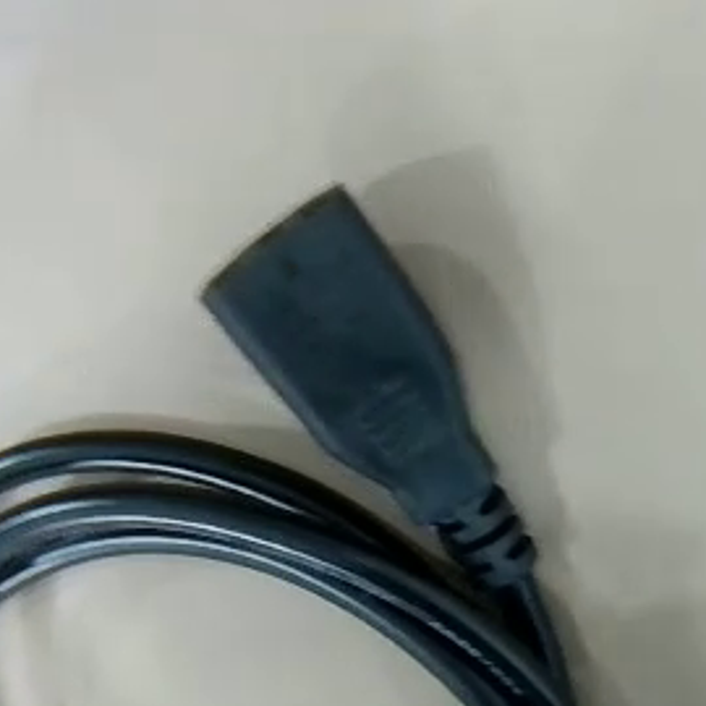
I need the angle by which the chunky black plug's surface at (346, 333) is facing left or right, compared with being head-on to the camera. Left by 1°.
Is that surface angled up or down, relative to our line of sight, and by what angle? Down by 8°.
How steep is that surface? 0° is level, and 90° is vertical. 13°.
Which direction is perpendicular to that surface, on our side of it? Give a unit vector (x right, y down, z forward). x=-0.01, y=0.16, z=-0.99
